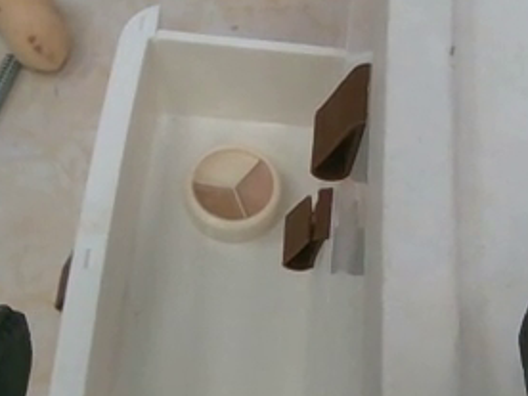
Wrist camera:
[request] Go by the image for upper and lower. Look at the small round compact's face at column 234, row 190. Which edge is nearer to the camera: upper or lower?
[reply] Lower.
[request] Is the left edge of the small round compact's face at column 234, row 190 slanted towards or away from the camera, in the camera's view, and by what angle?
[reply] 2° away.
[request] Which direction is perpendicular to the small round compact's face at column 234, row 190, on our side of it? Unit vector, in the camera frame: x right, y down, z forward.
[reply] x=0.01, y=-0.40, z=-0.92
